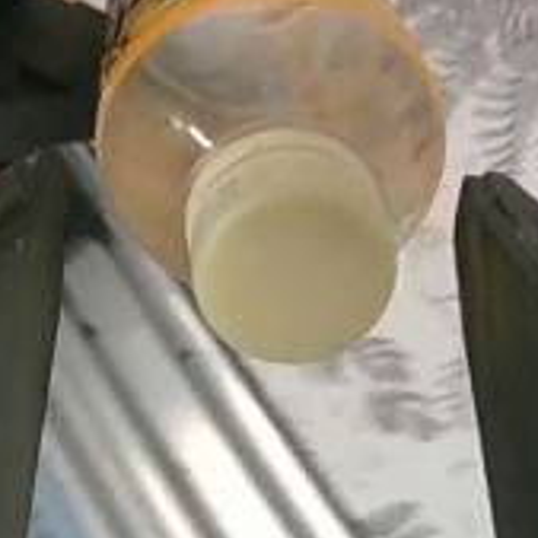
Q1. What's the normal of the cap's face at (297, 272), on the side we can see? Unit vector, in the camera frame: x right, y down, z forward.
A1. [0.05, 0.43, -0.90]

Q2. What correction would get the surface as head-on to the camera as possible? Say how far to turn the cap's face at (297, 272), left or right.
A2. Turn it left by 5 degrees

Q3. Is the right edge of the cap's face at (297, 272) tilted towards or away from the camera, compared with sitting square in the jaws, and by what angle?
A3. Away from the camera by 3 degrees

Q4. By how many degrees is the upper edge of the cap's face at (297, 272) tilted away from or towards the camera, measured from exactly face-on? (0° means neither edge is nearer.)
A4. Towards the camera by 26 degrees

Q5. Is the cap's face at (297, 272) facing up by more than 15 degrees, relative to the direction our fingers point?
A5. Yes

